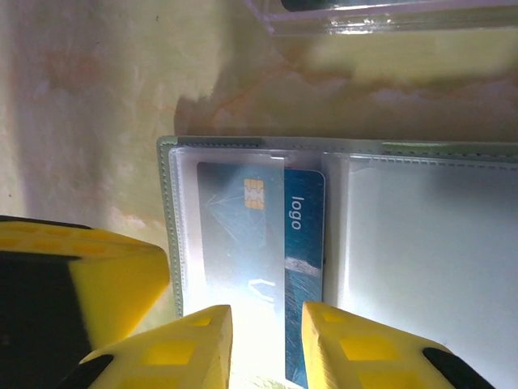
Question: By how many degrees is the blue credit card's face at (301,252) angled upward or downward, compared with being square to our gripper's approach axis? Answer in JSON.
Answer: {"direction": "up", "degrees": 11}

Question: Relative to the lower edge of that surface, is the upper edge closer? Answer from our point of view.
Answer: Yes.

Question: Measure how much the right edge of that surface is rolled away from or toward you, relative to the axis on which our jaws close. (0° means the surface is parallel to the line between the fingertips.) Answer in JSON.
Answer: {"direction": "toward", "degrees": 35}

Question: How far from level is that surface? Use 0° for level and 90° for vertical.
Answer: 1°.

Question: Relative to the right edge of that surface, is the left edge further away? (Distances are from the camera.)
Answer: Yes.

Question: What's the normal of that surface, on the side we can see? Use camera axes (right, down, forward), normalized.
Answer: [-0.59, 0.21, -0.78]

